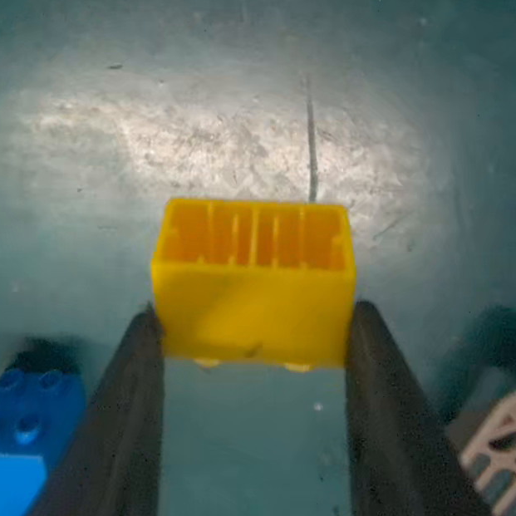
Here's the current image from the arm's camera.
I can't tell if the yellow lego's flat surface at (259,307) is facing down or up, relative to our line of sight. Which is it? down
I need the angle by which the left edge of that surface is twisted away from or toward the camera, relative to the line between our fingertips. 5 deg away
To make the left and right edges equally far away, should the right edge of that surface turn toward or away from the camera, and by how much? turn it 3 deg away from the camera
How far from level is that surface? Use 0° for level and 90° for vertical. 5 deg
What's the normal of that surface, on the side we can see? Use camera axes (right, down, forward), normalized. (-0.04, 0.64, -0.77)
